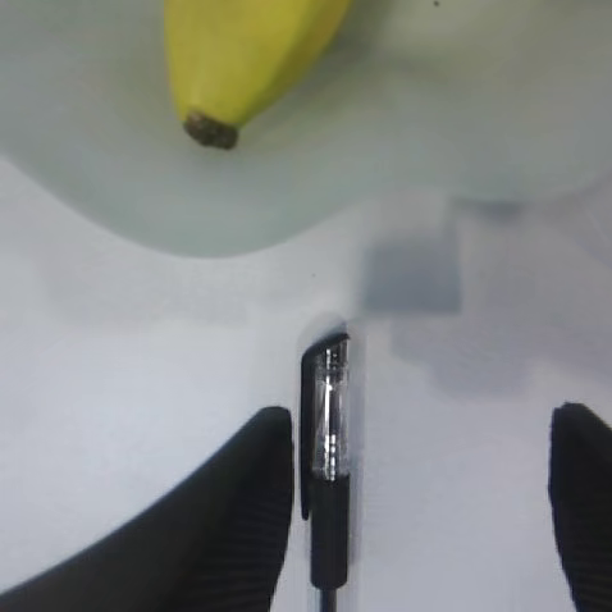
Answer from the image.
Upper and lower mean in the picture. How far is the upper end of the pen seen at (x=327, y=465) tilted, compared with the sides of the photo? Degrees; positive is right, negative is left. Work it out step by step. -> Ends: upper (x=323, y=335); lower (x=332, y=611)
Result: -2
